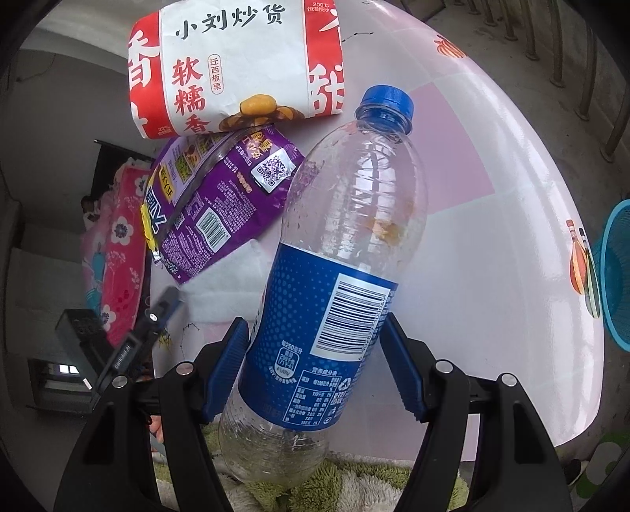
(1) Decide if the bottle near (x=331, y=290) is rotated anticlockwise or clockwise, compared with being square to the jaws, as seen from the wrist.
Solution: clockwise
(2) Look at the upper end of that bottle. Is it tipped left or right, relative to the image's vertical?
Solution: right
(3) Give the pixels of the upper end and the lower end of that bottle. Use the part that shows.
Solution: (x=396, y=88) and (x=251, y=484)
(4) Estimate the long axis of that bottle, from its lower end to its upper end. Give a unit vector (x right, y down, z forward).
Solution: [0.34, -0.94, 0.01]
